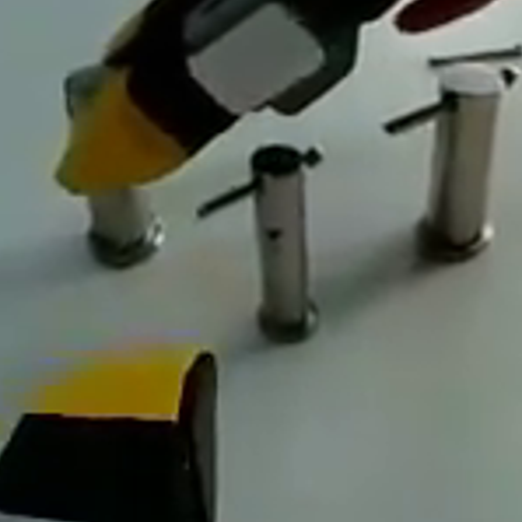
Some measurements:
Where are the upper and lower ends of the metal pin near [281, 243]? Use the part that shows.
[277, 145] and [287, 341]

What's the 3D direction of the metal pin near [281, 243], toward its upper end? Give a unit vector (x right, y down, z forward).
(-0.04, -0.71, -0.71)

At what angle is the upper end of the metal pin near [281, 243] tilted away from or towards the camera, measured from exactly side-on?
45° towards

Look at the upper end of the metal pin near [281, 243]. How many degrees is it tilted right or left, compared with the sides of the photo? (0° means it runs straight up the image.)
3° left

